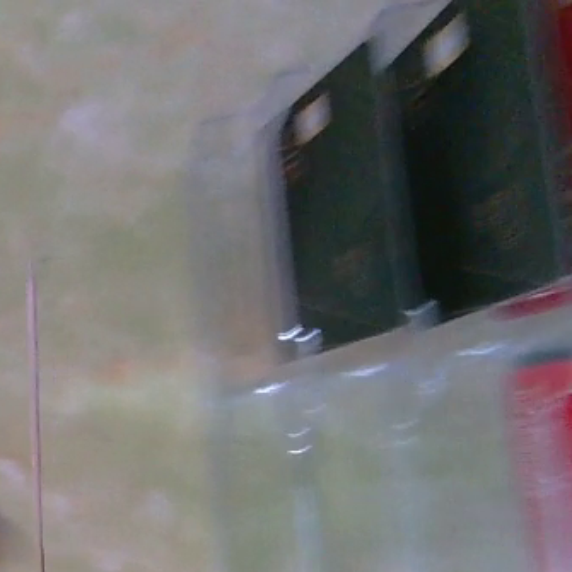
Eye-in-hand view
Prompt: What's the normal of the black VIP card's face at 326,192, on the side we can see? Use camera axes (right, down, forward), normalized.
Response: (-0.74, -0.06, -0.67)

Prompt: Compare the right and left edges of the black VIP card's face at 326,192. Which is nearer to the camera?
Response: the right edge

